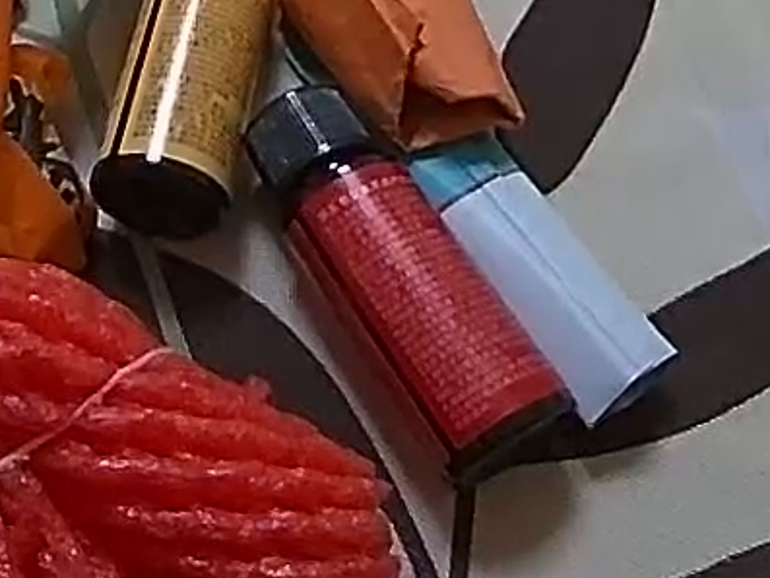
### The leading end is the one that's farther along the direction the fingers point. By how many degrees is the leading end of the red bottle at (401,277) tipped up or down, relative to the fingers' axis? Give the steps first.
Ends: upper (277,97); lower (529,452)
Axis, lower to upper (right, down, forward): x=-0.52, y=-0.77, z=0.37
Fingers: x=-0.08, y=-0.66, z=0.75
Result: up by 20 deg

